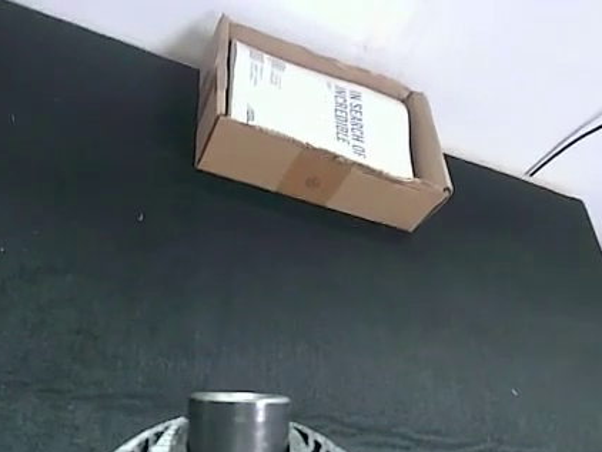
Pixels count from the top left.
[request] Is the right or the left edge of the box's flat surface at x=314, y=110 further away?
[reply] Right.
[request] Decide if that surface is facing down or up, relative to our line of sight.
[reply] Up.
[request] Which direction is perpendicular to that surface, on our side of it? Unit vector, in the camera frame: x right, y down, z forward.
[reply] x=0.44, y=-0.61, z=-0.66
